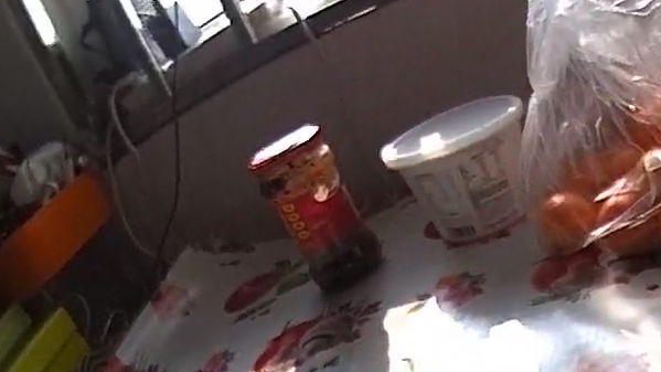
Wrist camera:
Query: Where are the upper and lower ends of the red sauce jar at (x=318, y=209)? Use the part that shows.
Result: (x=283, y=136) and (x=354, y=283)
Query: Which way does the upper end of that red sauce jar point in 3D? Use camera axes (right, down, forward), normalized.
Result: x=-0.43, y=-0.87, z=-0.24
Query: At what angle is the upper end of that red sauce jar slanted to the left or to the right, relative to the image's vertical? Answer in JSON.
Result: {"direction": "left", "degrees": 26}
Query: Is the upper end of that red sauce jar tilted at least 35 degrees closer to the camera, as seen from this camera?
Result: no
